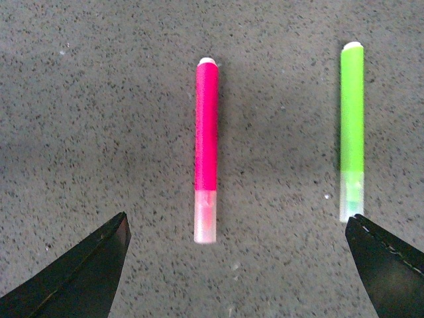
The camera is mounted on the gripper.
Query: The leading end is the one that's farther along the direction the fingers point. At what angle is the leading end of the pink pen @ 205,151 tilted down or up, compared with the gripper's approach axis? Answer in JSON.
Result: {"direction": "up", "degrees": 53}
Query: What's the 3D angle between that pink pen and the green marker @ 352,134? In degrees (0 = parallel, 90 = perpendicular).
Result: 2°
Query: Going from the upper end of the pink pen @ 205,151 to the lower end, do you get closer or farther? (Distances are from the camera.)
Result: closer
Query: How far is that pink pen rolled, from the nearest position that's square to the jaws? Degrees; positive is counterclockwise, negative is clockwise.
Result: 0
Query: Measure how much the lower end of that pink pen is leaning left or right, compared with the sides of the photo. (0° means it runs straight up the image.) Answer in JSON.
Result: {"direction": "left", "degrees": 1}
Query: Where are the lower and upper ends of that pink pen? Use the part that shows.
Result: 204,243 and 208,57
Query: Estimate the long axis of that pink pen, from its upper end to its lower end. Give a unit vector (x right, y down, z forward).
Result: x=-0.02, y=0.99, z=-0.13
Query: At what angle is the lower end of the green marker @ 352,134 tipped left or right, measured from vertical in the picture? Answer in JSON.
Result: {"direction": "none", "degrees": 0}
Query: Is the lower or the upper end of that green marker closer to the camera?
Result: lower
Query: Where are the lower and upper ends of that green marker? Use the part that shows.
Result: 352,222 and 352,42
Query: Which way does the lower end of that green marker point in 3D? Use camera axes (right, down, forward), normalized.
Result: x=-0.06, y=0.99, z=-0.12
